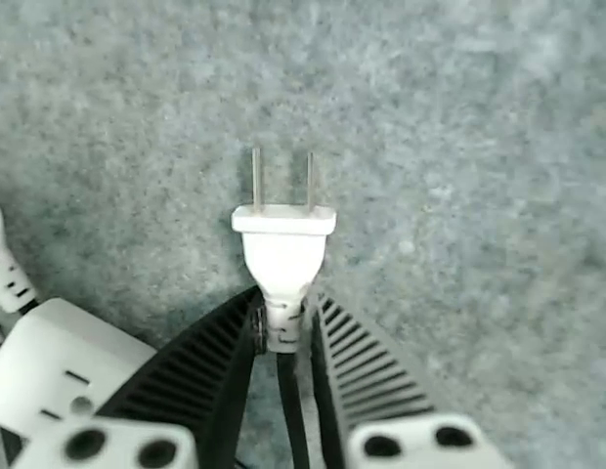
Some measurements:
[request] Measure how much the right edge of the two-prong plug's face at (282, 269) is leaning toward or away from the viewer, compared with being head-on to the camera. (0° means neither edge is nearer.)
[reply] 7° toward the viewer
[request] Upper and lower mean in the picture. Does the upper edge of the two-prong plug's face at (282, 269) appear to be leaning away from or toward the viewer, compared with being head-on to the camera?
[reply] Toward the viewer
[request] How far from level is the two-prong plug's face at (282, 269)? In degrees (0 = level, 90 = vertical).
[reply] 3°
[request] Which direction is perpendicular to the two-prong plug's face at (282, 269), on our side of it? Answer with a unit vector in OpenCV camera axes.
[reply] (-0.07, 0.36, -0.93)
